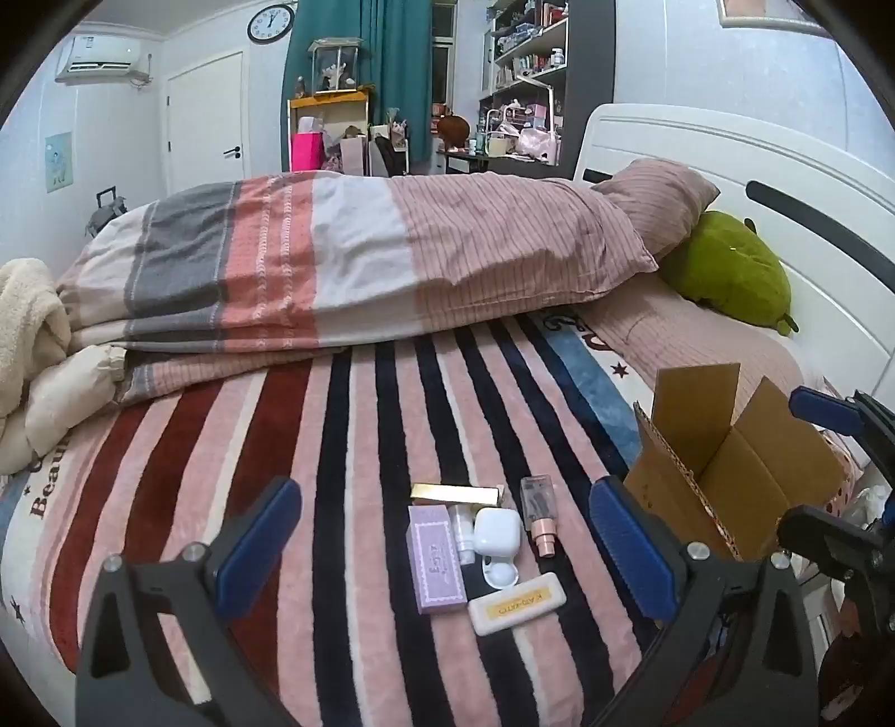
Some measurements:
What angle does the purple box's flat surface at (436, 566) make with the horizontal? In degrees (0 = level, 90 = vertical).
3°

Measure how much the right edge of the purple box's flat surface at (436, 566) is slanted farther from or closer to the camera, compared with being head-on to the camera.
4° farther

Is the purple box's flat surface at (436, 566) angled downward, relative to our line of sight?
nope

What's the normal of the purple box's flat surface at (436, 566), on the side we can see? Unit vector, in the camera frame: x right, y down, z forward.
[0.10, -0.82, -0.56]

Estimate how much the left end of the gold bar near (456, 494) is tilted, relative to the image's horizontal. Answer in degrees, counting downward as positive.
-5

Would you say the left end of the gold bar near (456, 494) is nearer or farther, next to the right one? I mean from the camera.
farther

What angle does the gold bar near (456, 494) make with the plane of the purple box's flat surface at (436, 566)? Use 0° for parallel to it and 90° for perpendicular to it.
14°

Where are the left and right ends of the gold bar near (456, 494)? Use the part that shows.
(410, 490) and (501, 497)

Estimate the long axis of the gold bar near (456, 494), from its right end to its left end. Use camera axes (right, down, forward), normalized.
[-0.97, 0.01, 0.25]

